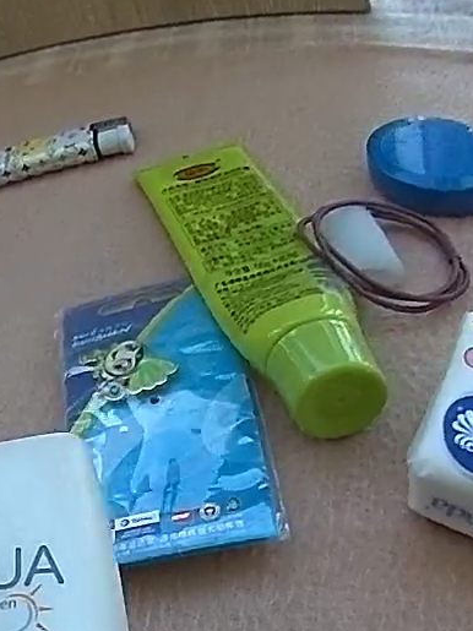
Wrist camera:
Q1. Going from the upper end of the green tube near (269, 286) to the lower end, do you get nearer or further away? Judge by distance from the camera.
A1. Nearer.

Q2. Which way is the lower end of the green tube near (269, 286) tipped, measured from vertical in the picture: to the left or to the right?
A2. Right.

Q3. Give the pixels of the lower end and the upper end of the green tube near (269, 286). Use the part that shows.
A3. (351, 435) and (174, 145)

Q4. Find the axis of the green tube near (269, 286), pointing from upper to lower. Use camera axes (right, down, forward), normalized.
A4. [0.26, 0.55, -0.79]

